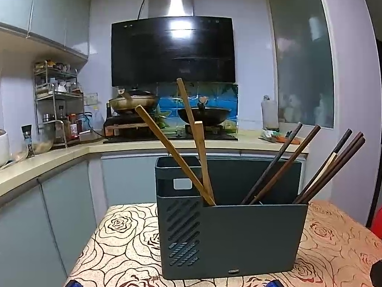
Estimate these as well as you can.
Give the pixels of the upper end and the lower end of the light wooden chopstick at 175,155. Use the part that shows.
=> 136,106 and 213,206
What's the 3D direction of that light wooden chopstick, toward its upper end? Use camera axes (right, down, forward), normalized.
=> [-0.51, -0.75, -0.41]
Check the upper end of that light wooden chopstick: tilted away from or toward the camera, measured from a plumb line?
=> toward
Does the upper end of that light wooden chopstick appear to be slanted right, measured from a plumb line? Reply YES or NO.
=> NO
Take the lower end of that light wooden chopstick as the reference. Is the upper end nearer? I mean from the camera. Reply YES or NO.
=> YES
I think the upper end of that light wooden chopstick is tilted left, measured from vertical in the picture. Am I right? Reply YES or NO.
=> YES
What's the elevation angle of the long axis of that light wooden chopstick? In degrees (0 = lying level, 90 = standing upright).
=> 53 deg
